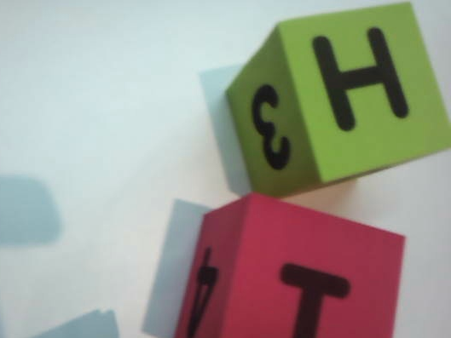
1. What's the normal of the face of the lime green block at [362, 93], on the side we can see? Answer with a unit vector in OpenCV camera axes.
[0.29, -0.23, -0.93]
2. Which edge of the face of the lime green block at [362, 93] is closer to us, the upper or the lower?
the lower edge
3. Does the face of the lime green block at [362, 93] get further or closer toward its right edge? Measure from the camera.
further
